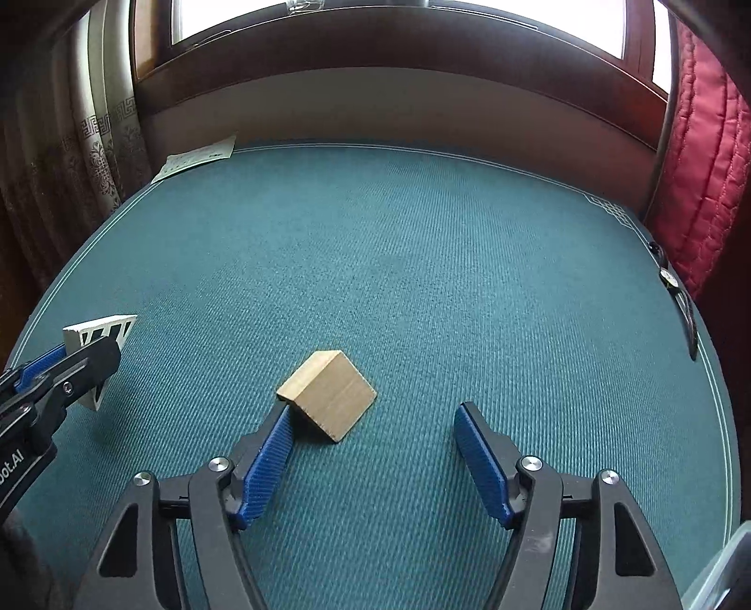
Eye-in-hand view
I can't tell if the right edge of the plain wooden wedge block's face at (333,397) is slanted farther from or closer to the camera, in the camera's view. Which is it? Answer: Farther
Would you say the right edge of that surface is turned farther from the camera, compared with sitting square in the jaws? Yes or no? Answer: Yes
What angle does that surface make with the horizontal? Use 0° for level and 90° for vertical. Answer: 48 degrees
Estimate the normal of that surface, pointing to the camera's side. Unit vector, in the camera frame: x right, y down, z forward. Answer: x=0.60, y=-0.09, z=-0.80
